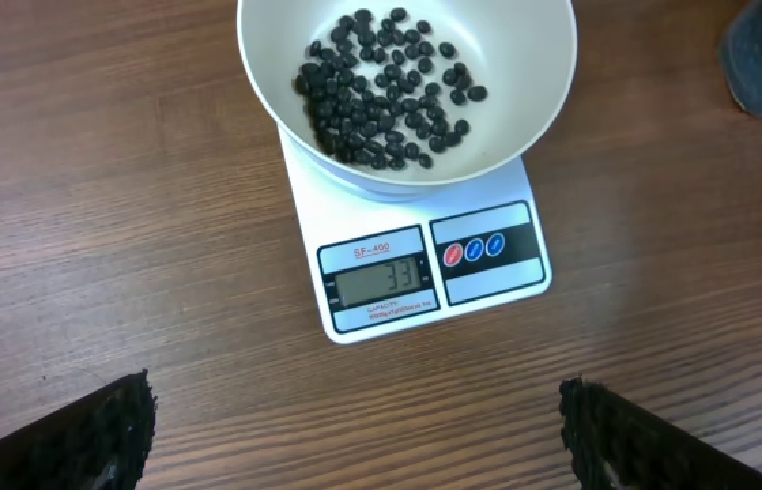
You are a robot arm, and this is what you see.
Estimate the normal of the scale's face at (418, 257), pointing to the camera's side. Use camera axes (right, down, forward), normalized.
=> x=0.12, y=-0.07, z=-0.99
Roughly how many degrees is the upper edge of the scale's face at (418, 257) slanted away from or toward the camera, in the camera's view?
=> 3 degrees away from the camera.
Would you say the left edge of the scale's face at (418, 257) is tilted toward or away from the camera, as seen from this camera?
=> Toward the camera.
